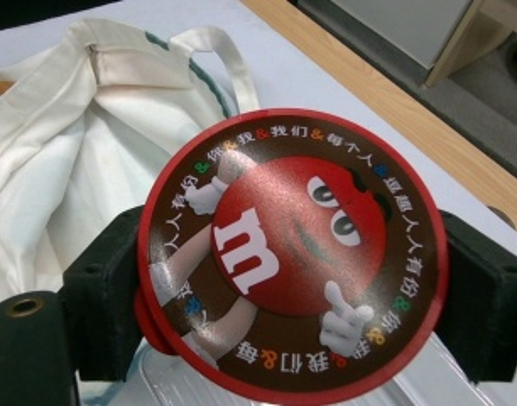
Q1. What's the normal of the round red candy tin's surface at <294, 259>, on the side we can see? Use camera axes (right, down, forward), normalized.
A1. x=0.03, y=-0.35, z=-0.94

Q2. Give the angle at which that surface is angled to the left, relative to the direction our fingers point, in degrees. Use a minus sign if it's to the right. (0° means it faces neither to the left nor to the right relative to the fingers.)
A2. 0

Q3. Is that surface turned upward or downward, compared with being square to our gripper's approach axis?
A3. Upward.

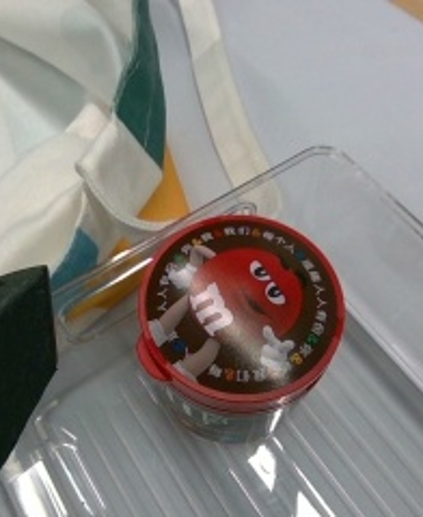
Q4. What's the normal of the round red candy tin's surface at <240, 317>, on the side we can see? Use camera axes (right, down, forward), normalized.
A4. x=-0.01, y=-0.49, z=-0.87

